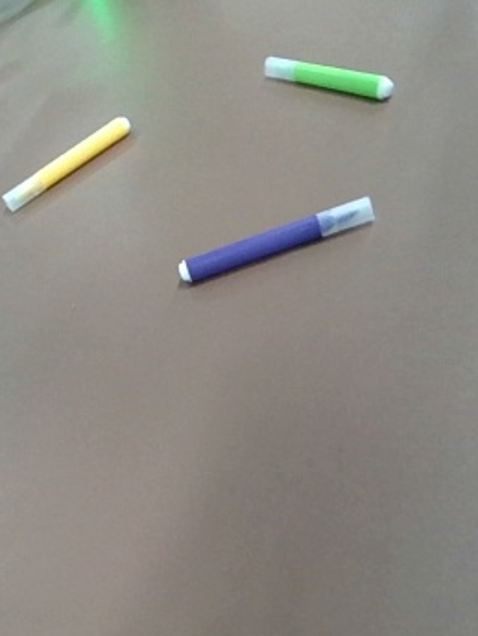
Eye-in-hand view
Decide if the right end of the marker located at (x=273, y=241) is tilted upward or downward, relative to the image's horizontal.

Up

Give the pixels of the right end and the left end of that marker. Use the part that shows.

(x=372, y=207) and (x=179, y=274)

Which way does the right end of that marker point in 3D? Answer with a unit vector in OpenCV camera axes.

[0.95, -0.31, -0.03]

